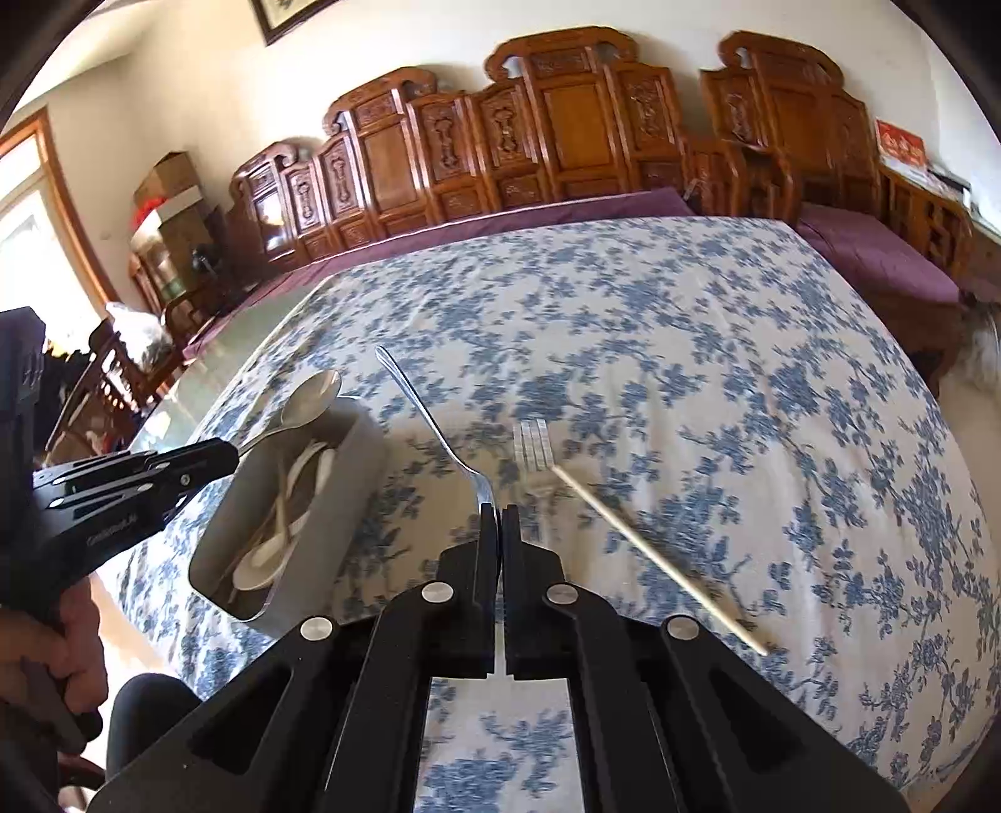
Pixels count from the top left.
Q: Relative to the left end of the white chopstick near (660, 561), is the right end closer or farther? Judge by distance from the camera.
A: closer
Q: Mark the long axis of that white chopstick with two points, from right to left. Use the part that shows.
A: (766, 655) and (552, 464)
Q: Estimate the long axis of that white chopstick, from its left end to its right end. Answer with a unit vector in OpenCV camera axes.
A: [0.56, 0.47, -0.68]
